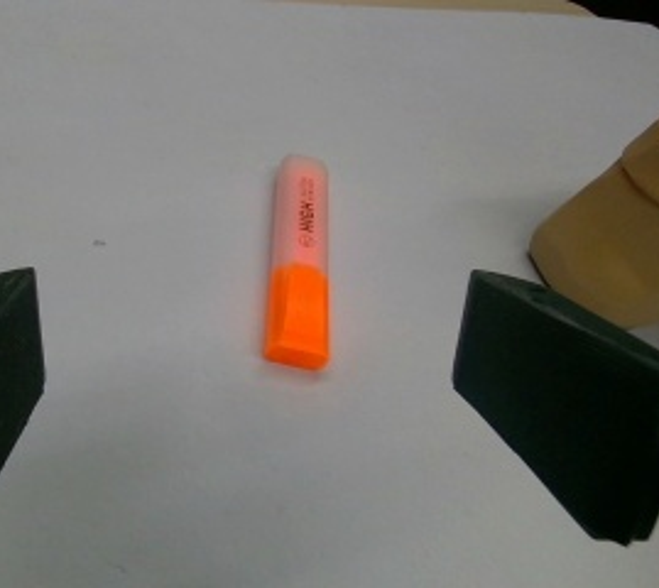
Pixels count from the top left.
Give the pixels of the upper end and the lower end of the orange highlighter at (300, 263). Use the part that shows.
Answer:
(302, 155) and (298, 368)
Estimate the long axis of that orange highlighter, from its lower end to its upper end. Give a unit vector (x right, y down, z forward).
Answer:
[-0.02, -0.78, 0.63]
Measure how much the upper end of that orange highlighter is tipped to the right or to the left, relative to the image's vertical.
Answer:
right by 1°
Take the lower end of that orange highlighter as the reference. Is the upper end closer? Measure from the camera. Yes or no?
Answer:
no
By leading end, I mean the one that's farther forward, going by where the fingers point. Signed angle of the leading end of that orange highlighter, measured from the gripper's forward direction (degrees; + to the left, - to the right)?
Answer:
-8
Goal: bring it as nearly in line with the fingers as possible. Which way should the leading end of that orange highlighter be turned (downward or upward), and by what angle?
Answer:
turn it down by 34°
